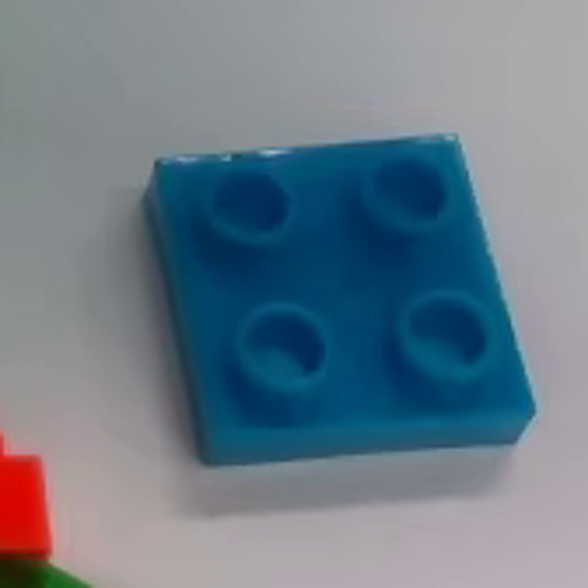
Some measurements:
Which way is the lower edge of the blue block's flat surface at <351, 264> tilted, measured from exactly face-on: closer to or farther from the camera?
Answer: closer
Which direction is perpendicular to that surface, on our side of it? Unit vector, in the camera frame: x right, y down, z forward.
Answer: (0.11, -0.35, -0.93)
